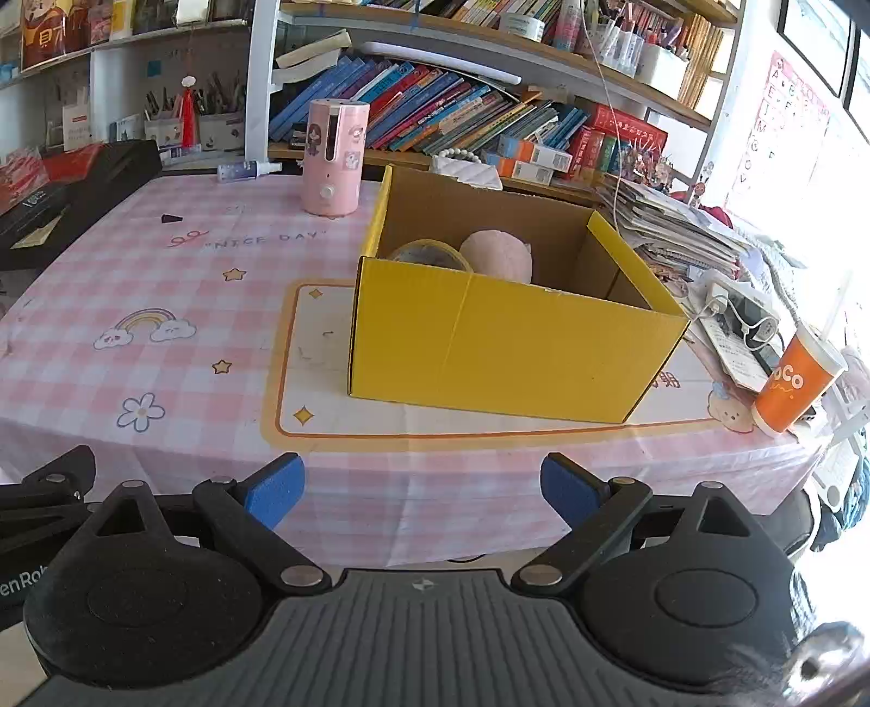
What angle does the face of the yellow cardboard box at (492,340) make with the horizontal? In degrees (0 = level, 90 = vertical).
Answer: 89°.
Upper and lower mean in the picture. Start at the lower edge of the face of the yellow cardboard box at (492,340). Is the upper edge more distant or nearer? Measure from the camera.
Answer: Nearer.
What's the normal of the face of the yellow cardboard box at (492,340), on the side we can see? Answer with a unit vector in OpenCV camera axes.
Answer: (0.01, 0.66, -0.75)
